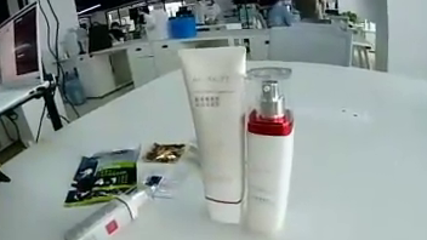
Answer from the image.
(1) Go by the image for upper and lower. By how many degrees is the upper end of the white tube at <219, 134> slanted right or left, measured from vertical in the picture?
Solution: 5 deg left.
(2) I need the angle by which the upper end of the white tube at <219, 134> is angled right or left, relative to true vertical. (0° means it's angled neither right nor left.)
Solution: 0 deg.
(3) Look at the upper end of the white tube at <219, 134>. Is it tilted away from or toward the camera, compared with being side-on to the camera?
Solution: Toward the camera.
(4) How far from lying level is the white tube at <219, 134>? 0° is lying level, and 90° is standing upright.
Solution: 86 deg.
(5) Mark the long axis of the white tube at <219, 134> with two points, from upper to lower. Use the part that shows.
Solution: <209, 46> and <226, 223>
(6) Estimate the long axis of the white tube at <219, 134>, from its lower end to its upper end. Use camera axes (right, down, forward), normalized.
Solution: [-0.10, -0.94, -0.33]
